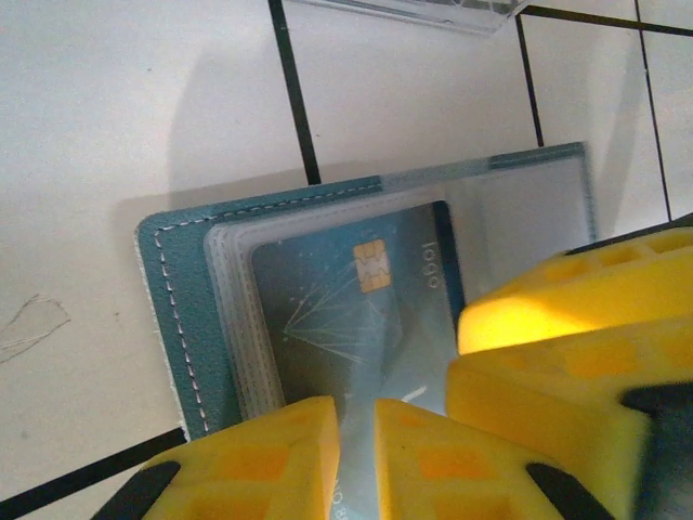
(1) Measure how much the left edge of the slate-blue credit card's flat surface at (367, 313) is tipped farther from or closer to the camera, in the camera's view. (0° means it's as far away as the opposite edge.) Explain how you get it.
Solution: Normal (right, down, forward): [0.49, -0.04, -0.87]
Result: 32° closer to the camera
